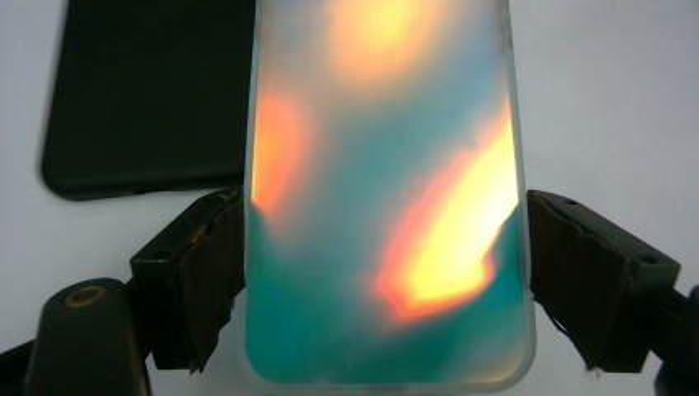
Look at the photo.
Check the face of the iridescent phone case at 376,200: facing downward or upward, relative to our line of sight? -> Up.
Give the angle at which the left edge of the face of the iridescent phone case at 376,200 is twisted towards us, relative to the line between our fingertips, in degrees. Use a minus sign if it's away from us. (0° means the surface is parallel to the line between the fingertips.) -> -1
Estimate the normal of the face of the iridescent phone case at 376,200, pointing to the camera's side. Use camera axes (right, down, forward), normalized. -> (-0.03, -0.21, -0.98)
